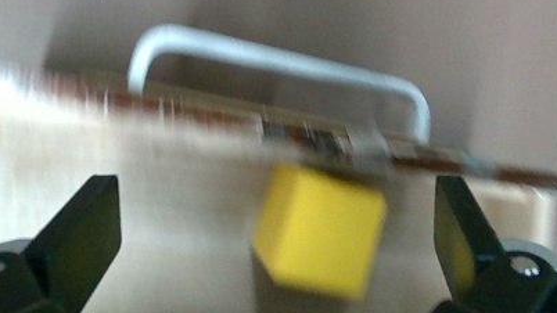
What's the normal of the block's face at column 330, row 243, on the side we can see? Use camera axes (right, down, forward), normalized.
(0.24, 0.15, -0.96)
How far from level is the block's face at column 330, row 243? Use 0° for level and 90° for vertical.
2°
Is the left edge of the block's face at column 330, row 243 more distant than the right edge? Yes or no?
No
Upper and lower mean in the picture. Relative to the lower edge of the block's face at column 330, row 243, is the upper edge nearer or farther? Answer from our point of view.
Nearer
